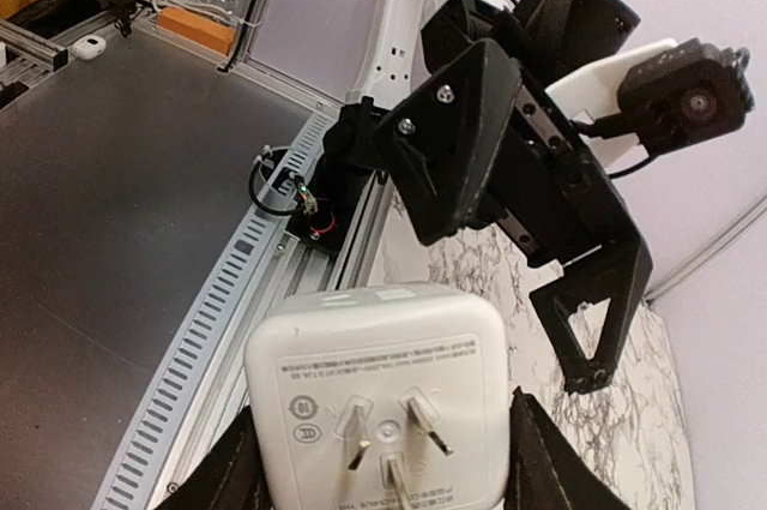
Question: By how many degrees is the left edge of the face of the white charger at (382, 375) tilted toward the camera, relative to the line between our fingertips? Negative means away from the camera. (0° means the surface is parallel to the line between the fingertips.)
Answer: 6

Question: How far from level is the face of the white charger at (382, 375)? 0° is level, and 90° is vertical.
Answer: 39°

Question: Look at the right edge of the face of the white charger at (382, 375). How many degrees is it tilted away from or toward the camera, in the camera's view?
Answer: 8° away

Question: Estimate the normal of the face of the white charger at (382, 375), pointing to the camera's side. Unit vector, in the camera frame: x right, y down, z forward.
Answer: (0.13, -0.03, -0.99)

